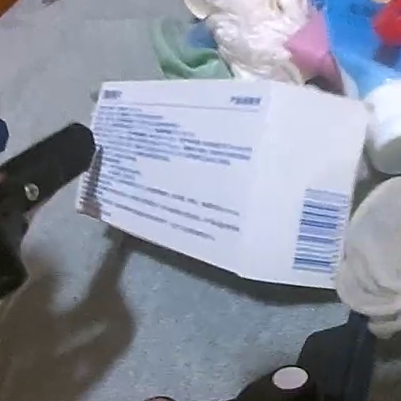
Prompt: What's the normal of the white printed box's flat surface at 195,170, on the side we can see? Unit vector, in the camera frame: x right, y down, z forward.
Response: x=-0.72, y=-0.07, z=-0.69

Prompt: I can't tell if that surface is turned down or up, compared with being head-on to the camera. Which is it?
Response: Up.

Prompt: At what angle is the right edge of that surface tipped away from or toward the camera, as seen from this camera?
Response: 47° toward.

